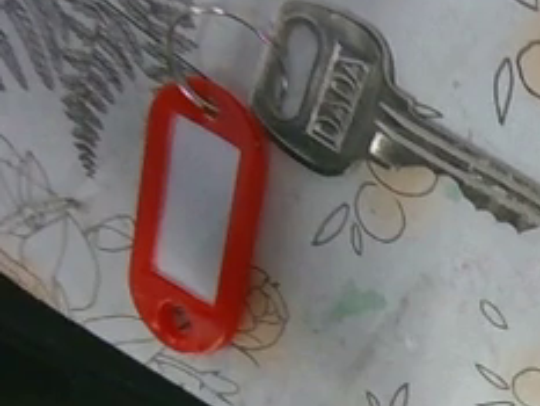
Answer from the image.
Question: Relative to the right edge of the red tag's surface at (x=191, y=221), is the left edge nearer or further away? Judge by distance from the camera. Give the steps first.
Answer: Normal (right, down, forward): (-0.62, 0.09, -0.78)
Result: further away

